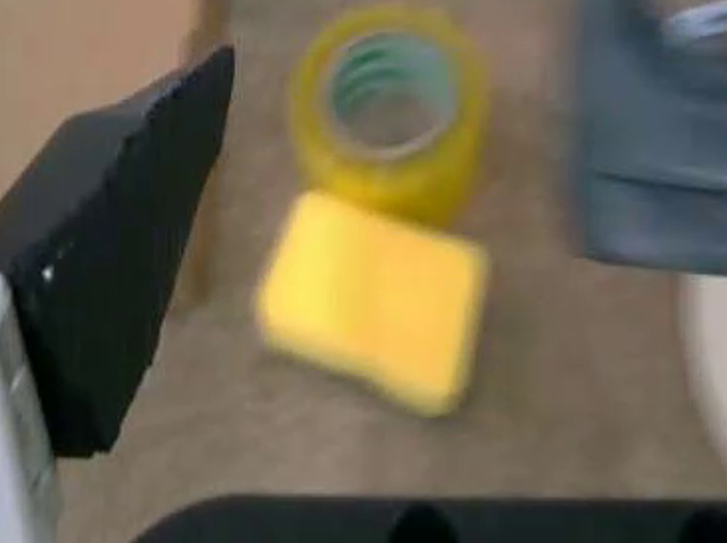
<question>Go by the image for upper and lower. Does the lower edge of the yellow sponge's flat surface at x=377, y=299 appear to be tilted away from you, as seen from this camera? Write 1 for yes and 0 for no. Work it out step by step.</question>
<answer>Normal (right, down, forward): [-0.06, -0.41, -0.91]
Result: 0</answer>
